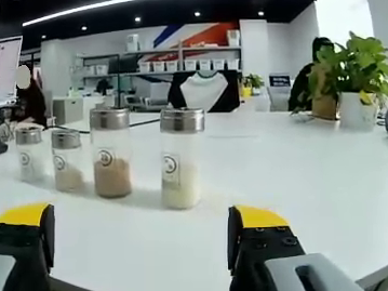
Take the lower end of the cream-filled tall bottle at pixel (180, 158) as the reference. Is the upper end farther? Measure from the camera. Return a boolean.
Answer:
False
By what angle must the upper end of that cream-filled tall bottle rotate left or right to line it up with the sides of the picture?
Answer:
Turn it 2° left
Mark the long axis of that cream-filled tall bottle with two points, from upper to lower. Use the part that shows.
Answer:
(181, 106) and (178, 209)
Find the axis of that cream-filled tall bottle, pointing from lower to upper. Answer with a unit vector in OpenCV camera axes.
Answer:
(0.02, -0.98, -0.20)
